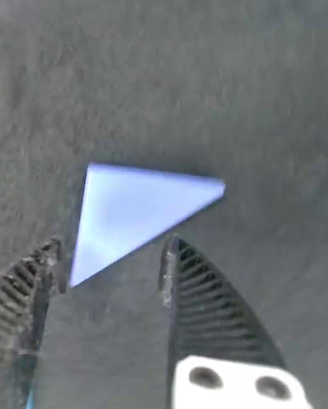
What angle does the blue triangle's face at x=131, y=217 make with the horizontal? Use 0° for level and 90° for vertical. 4°
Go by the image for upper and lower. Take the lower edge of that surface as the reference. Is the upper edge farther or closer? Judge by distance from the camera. closer
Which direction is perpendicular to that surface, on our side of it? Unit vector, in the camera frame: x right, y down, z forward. [0.11, 0.36, -0.93]
